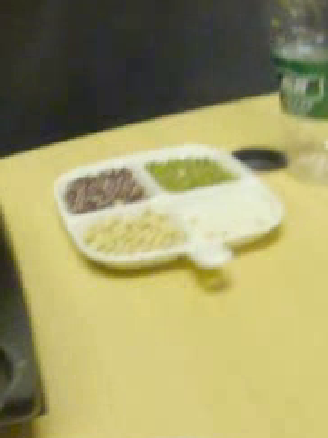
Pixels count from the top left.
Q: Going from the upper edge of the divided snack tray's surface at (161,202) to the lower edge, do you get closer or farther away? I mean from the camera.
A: closer
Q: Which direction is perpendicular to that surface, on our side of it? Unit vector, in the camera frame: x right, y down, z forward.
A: (-0.04, -0.81, -0.58)
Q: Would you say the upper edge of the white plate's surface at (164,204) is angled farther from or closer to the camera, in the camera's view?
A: farther from the camera
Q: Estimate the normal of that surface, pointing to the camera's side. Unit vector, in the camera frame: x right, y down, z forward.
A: (-0.05, -0.81, -0.58)
